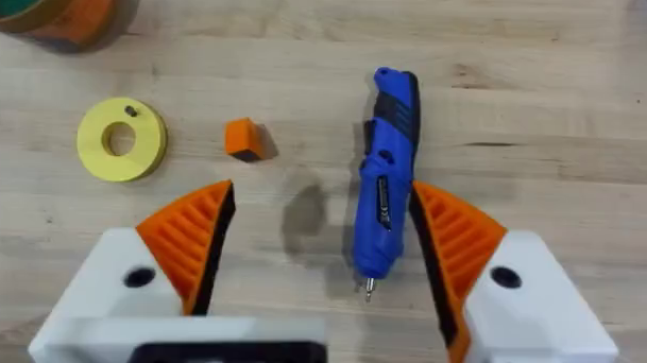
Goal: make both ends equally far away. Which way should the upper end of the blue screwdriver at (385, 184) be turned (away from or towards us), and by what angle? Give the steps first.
Ends: upper (403, 69); lower (367, 301)
Axis, lower to upper (right, down, forward): (0.17, -0.98, 0.06)
Result: turn it 5 degrees towards us
